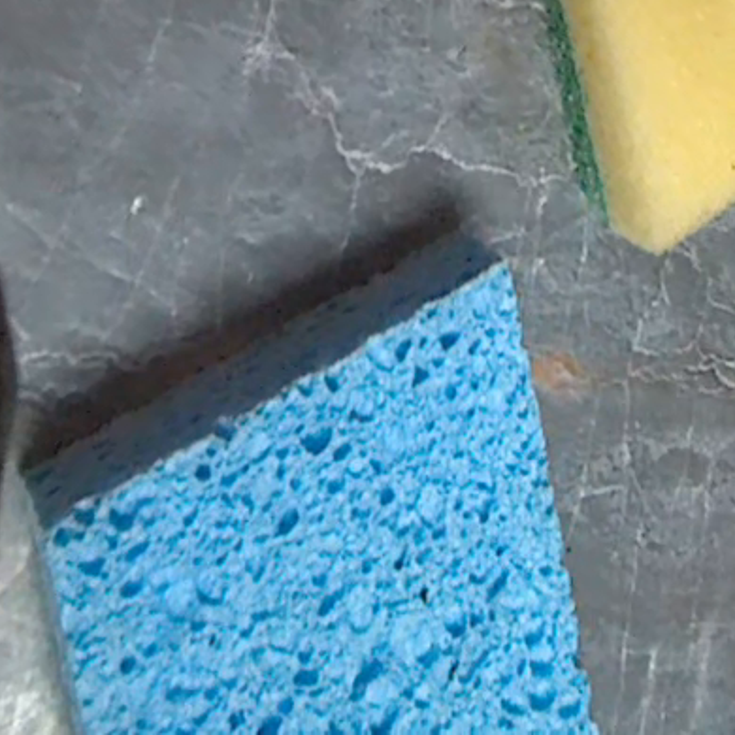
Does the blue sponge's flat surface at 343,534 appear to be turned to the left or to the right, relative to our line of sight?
Right

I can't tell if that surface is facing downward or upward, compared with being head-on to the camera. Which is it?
Down

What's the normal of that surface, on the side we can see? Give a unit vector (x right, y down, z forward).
[0.48, 0.35, -0.80]

